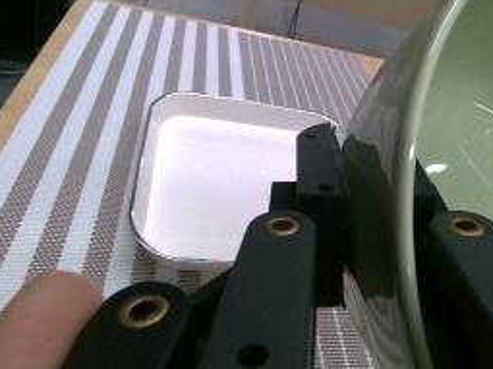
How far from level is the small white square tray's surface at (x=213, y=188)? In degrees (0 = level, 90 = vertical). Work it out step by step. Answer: Normal (right, down, forward): x=0.23, y=-0.69, z=-0.69
Up: x=0.20, y=-0.70, z=-0.68
Result: 2 degrees.
